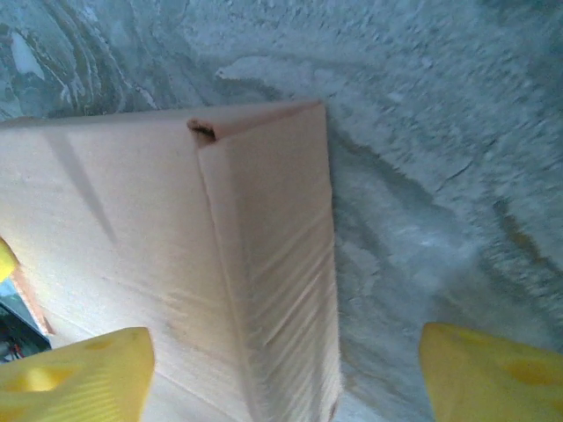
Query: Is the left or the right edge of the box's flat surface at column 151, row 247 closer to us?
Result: right
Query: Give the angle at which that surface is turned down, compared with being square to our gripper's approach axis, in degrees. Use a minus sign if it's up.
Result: 4
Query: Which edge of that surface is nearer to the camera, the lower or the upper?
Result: upper
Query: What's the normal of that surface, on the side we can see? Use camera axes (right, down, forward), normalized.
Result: x=-0.53, y=0.43, z=-0.73
